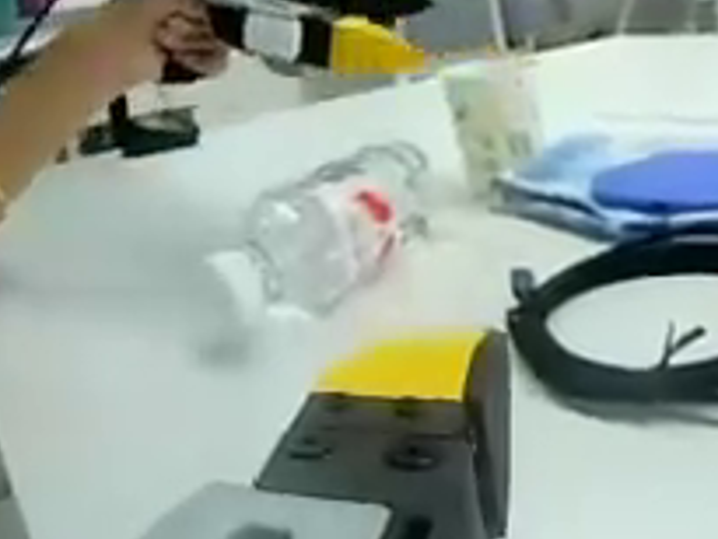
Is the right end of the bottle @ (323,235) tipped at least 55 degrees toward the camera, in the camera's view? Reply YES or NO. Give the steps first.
Ends: right (425,159); left (222,311)
Axis, left to right (right, down, forward): (0.60, -0.51, 0.62)
Result: NO
